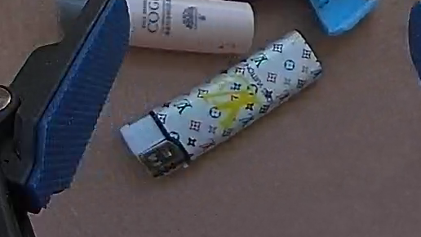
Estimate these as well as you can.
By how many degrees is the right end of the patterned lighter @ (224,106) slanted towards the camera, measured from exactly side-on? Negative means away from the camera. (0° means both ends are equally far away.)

-14

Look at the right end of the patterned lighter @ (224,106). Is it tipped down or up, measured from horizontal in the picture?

up

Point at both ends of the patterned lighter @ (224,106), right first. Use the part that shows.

(311,48) and (135,159)

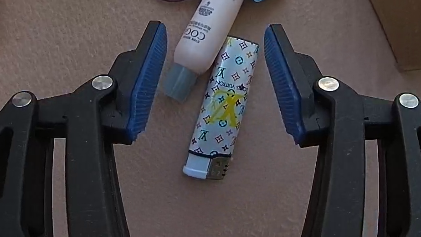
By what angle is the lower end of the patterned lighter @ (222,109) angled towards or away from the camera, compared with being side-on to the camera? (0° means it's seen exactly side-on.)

away by 1 degree

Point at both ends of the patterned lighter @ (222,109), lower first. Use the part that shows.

(202,179) and (240,38)

